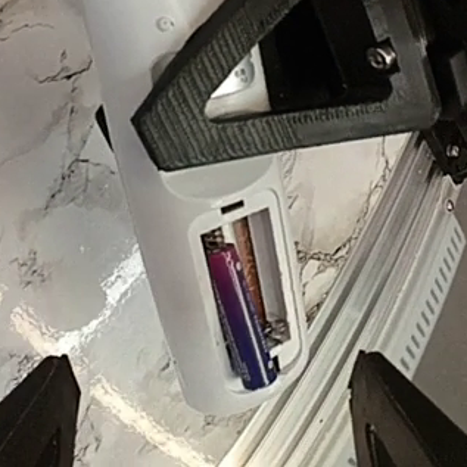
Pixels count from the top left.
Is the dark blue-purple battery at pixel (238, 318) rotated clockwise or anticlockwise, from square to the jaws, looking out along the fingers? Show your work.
Ends: upper (217, 246); lower (259, 389)
Axis, lower to upper (right, down, forward): [-0.26, -0.93, -0.26]
Fingers: [-0.04, -0.60, 0.80]
Result: Anticlockwise.

